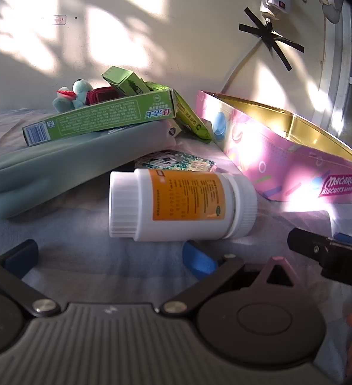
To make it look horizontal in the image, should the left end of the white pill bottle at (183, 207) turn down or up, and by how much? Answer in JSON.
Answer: {"turn": "none", "degrees": 0}
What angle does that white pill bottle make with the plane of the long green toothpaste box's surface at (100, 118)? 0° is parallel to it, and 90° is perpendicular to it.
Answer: 19 deg
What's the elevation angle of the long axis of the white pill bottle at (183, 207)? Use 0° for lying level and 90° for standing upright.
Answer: 0 deg
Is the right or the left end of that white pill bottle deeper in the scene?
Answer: right
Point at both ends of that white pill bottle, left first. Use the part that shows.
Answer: (109, 206) and (257, 206)
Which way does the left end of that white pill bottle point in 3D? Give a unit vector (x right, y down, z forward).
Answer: (-0.95, -0.02, -0.30)
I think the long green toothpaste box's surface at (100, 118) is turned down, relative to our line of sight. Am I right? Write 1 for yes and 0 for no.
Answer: 1
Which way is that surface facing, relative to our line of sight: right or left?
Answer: left
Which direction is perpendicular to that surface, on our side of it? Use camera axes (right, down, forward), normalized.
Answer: (-0.07, 0.50, -0.86)
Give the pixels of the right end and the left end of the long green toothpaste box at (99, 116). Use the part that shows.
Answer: (176, 101) and (24, 138)
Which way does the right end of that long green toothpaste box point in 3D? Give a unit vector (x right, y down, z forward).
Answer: (0.99, -0.08, -0.13)
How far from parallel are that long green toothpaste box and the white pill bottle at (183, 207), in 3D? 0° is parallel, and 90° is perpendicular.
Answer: 25 deg
